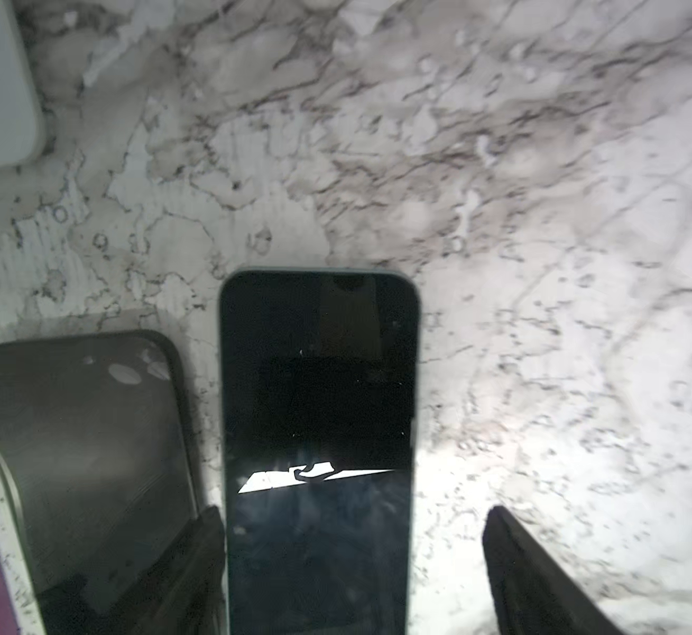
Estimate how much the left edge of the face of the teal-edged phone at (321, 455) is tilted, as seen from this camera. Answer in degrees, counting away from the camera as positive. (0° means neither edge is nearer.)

4

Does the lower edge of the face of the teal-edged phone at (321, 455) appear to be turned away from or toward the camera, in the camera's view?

away from the camera

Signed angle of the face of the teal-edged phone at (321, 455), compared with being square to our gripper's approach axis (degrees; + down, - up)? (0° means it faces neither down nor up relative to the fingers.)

-18

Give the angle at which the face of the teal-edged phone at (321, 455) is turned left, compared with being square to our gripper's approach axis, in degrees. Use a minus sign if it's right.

0

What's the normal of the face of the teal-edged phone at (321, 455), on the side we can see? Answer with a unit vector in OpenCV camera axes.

[0.00, 0.14, -0.99]

